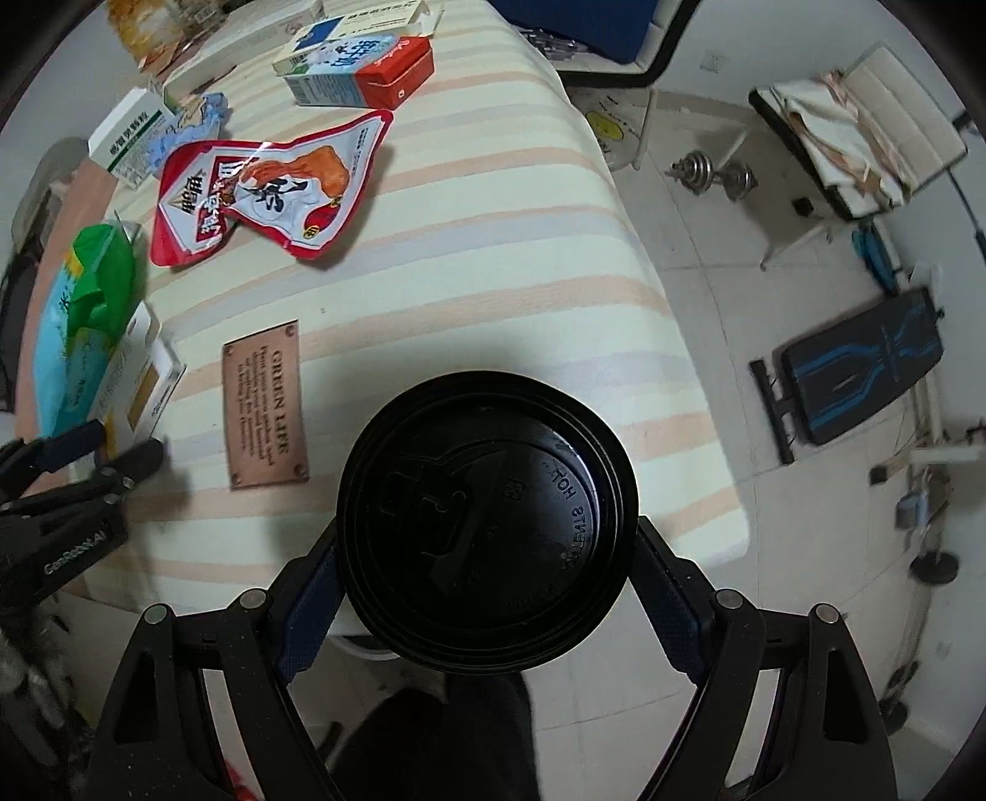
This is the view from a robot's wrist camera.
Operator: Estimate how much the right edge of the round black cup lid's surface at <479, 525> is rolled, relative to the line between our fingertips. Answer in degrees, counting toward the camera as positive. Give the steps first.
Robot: Normal (right, down, forward): x=0.00, y=-0.13, z=-0.99
Line between the fingertips: x=1.00, y=0.00, z=0.01
Result: 0
